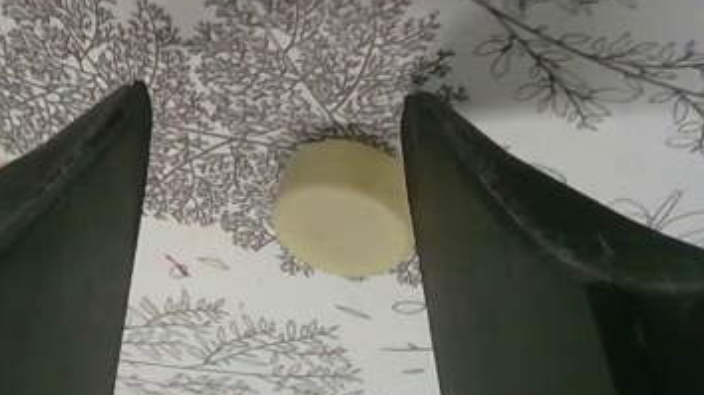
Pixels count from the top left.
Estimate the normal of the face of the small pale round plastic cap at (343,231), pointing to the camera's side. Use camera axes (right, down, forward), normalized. [-0.25, 0.72, -0.65]
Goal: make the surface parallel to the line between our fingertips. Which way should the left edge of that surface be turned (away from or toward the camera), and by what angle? Turn it 18° toward the camera
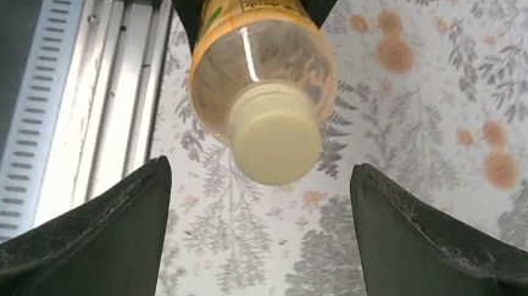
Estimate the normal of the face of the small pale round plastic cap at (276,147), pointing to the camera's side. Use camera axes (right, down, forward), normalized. [0.06, 0.52, -0.85]
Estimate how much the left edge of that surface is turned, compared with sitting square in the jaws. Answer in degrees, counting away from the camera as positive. -4
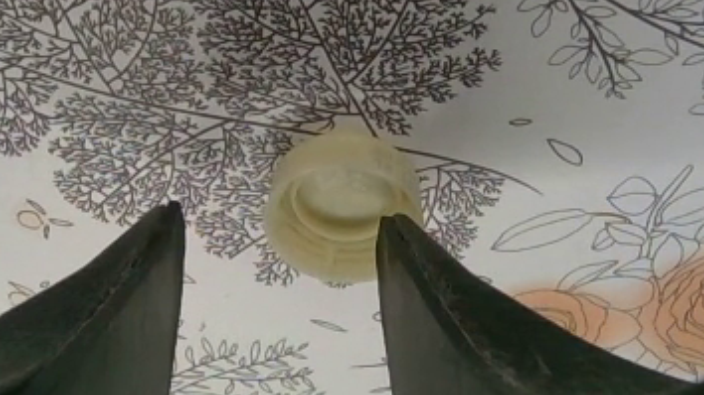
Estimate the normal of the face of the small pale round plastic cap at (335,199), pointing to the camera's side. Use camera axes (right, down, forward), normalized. [-0.06, 0.63, -0.78]
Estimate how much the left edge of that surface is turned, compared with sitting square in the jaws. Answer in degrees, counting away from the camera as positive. 7
